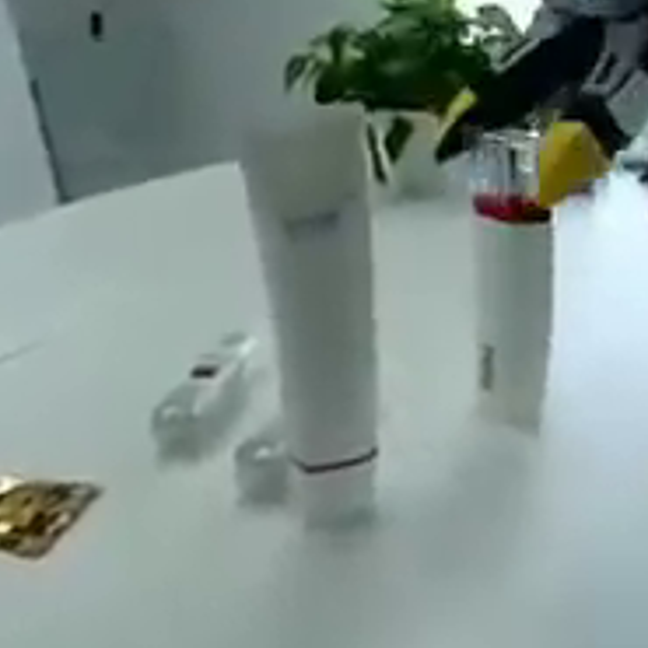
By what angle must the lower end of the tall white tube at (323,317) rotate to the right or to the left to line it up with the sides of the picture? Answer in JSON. {"turn": "left", "degrees": 5}
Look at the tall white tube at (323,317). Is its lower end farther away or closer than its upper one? Farther away
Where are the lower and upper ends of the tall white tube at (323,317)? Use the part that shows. (332,523) and (299,114)
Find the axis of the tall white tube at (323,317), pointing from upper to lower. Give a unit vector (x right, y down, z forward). x=0.05, y=0.95, z=0.32
